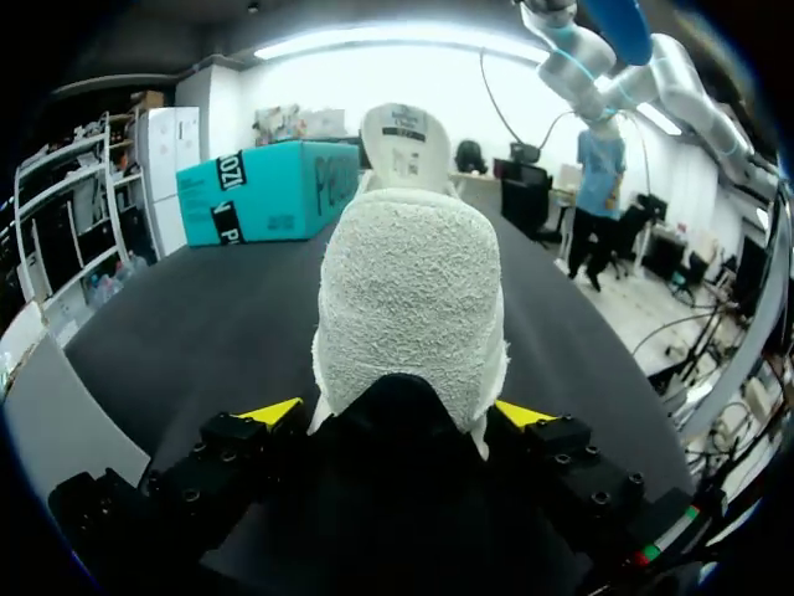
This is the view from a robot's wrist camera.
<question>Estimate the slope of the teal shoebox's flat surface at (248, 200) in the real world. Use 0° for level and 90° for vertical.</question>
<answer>90°</answer>
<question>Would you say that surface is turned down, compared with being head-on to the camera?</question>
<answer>Yep</answer>
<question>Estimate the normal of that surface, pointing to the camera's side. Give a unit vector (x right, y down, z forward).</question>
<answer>x=-0.05, y=0.52, z=-0.85</answer>
